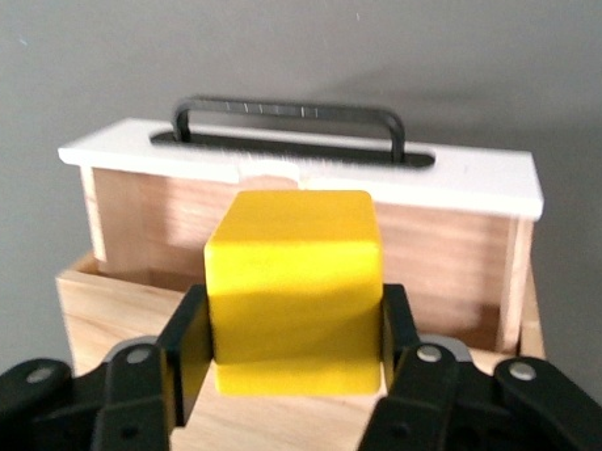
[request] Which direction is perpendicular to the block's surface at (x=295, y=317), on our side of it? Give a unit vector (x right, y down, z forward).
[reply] x=-0.08, y=0.41, z=-0.91
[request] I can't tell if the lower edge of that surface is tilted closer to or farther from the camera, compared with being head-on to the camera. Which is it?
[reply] Farther.
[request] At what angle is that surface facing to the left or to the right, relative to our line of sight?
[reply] Left by 6°.
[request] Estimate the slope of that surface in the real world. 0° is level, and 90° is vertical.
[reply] 13°.
